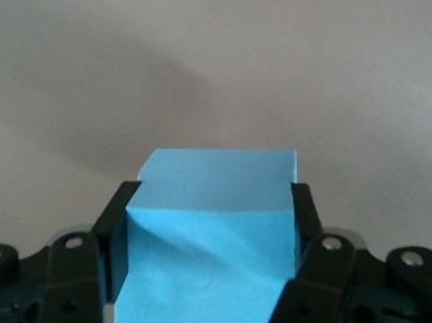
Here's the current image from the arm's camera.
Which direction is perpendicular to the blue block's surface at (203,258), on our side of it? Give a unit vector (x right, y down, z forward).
x=-0.15, y=0.28, z=-0.95
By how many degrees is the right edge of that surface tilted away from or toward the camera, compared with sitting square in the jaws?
5° toward
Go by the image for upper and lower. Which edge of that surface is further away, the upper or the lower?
lower
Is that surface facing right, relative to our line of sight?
nope
